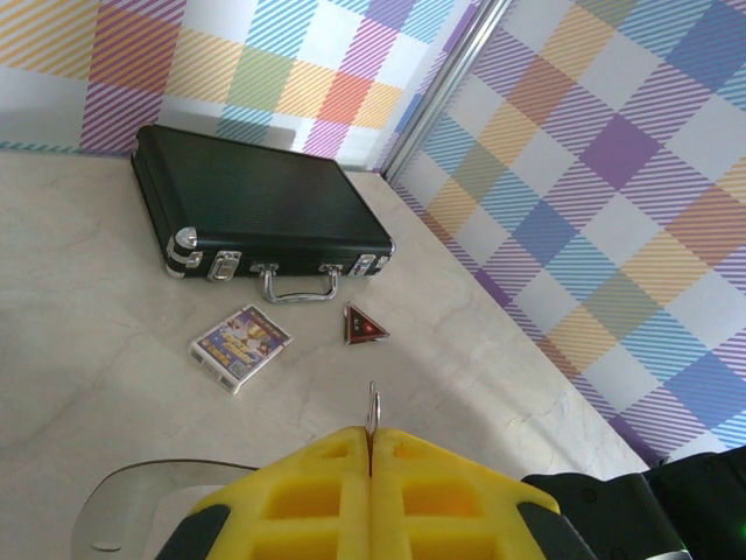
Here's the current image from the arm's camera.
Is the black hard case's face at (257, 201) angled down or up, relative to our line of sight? up
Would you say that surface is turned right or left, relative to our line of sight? right
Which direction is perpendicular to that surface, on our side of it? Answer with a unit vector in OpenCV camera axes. x=0.50, y=-0.68, z=-0.54
